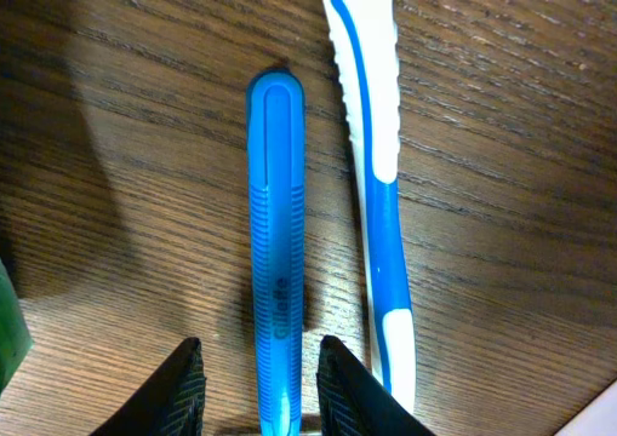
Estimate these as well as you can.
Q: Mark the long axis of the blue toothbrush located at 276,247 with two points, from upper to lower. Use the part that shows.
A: 274,70 and 279,435
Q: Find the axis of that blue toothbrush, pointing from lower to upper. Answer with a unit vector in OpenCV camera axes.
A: x=0.02, y=-0.93, z=-0.36
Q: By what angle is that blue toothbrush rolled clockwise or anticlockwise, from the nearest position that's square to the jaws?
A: 2 degrees anticlockwise
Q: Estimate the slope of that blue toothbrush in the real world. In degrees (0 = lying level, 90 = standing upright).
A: 5 degrees
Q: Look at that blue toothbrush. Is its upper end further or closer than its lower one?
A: closer
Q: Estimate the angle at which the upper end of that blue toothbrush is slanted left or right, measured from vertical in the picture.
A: 1 degree left
